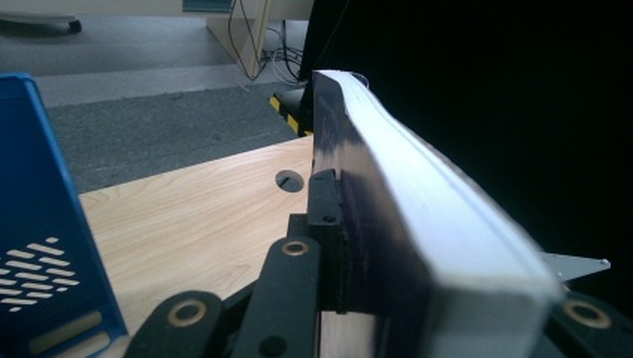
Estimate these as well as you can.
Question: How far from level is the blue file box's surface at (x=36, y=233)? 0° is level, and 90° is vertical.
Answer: 89 deg.

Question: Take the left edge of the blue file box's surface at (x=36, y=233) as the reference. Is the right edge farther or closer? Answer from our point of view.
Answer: Farther.

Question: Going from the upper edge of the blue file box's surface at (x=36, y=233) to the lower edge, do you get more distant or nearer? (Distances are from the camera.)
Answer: More distant.

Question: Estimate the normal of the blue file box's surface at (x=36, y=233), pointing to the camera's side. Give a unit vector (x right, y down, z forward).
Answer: (0.57, 0.70, -0.43)

